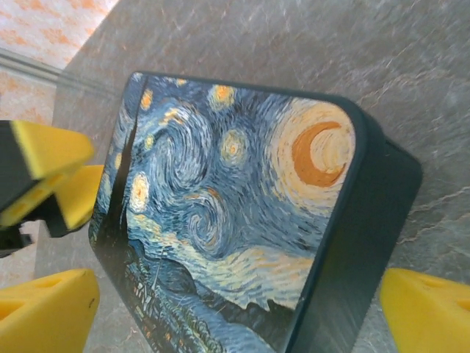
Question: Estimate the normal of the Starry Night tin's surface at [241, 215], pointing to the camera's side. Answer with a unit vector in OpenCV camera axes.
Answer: (-0.71, -0.12, -0.70)

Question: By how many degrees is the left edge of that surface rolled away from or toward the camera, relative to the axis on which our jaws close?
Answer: 44° away

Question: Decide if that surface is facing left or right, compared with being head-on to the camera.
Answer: left

